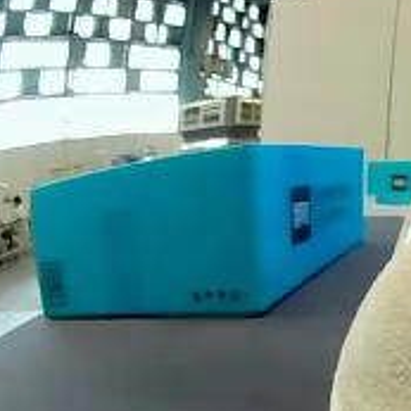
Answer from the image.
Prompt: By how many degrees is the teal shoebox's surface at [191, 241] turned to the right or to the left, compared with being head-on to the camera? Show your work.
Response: Normal (right, down, forward): (-0.51, 0.13, -0.85)
Result: 33 degrees left.

